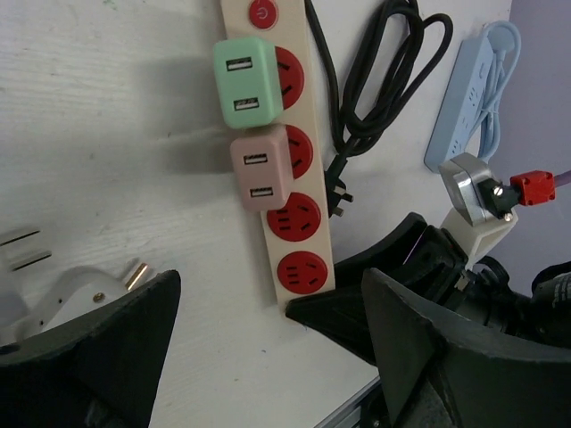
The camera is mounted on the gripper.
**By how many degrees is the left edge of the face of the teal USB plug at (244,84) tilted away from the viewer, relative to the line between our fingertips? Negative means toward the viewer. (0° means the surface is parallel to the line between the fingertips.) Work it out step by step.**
Normal (right, down, forward): (-0.03, 0.43, -0.90)
Line between the fingertips: (1.00, 0.00, 0.00)
Result: 2

